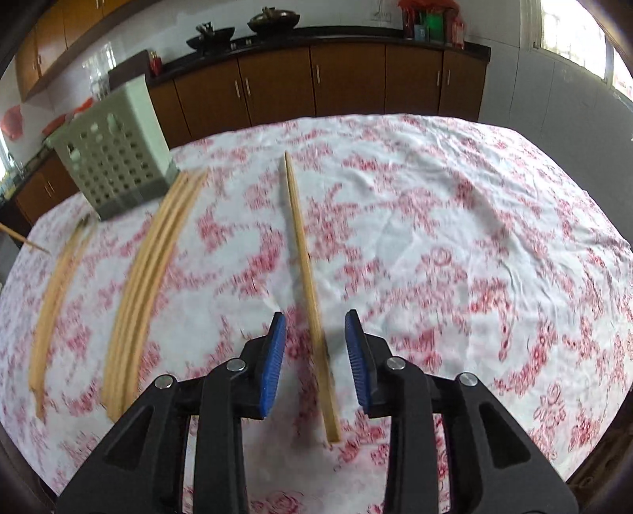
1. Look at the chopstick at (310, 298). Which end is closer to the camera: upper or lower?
Lower
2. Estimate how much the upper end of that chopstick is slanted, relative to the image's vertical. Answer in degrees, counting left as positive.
10
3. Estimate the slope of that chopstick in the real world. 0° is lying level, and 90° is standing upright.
0 deg
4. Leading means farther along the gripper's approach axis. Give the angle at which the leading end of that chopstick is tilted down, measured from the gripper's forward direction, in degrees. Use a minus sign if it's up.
-36
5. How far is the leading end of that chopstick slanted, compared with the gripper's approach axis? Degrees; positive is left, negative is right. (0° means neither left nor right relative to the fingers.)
11
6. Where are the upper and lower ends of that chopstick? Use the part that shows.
(287, 151) and (336, 442)
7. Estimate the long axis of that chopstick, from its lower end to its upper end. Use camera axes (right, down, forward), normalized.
(-0.16, -0.76, 0.63)
